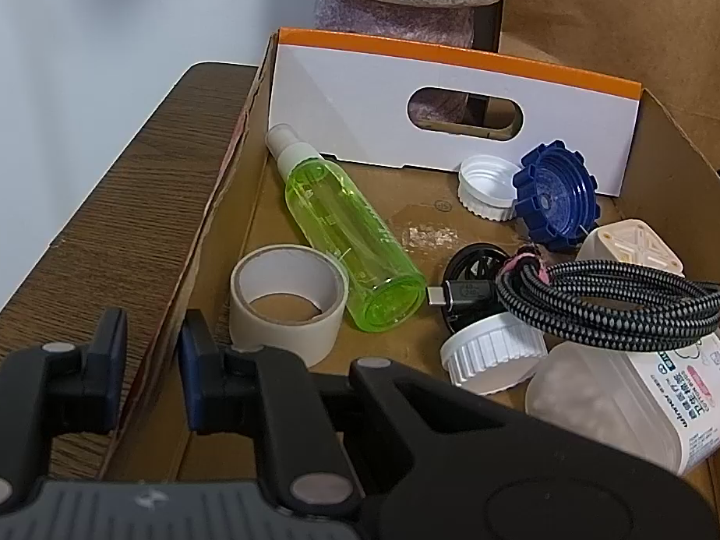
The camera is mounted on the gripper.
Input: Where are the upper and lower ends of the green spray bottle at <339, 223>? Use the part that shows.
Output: <271, 128> and <404, 320>
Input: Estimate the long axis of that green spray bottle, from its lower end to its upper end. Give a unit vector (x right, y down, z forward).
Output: (-0.46, -0.68, 0.56)
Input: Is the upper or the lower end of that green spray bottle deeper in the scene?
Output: upper
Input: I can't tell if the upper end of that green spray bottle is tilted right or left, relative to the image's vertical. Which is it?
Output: left
